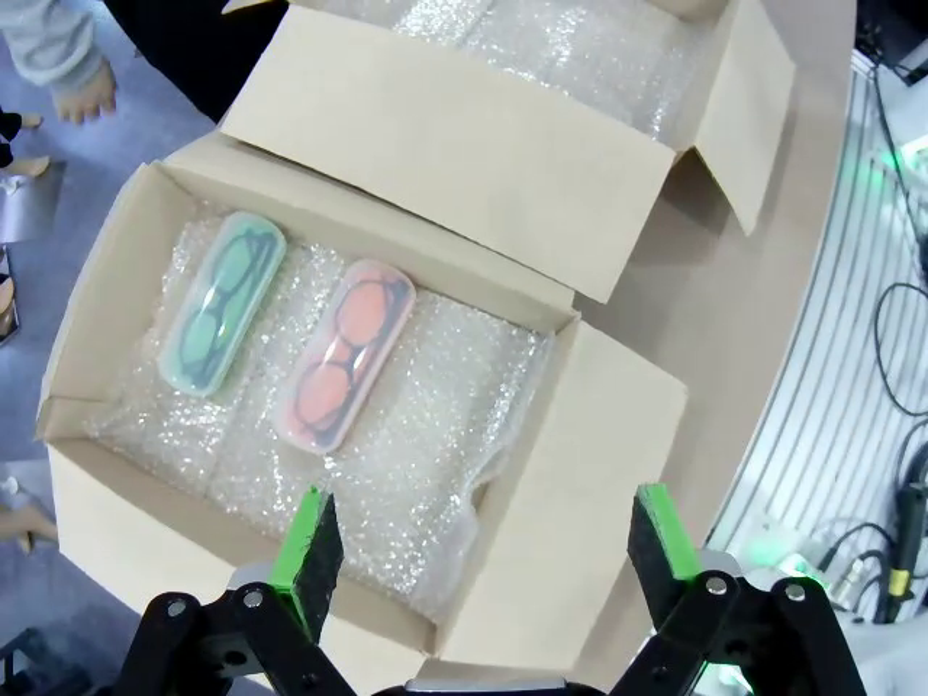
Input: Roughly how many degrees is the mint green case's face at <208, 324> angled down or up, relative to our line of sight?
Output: 11 degrees up
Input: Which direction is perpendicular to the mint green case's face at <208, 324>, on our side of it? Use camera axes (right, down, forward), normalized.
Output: [-0.02, -0.12, -0.99]
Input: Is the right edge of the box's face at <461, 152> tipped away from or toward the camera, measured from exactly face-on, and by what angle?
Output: 10 degrees toward
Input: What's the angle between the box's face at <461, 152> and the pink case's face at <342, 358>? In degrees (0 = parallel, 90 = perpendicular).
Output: 23 degrees
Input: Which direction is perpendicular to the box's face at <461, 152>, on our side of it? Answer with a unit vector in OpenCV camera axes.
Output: [-0.18, 0.23, -0.96]
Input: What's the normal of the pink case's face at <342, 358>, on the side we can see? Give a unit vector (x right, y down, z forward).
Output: [0.01, -0.11, -0.99]
